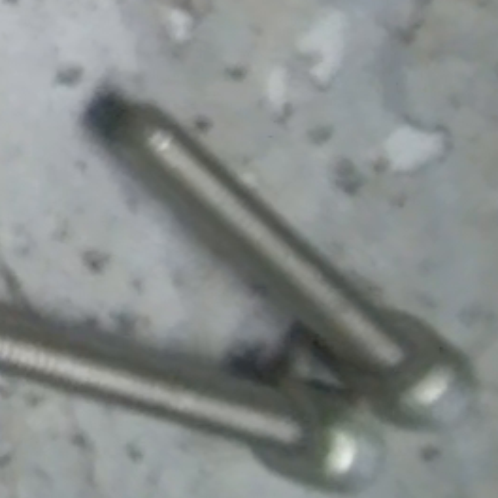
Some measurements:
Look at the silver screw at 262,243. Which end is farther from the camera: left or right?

Right.

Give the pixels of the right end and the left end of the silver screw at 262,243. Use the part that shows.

454,419 and 100,96

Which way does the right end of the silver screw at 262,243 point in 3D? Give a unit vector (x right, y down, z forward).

x=0.51, y=0.54, z=0.67

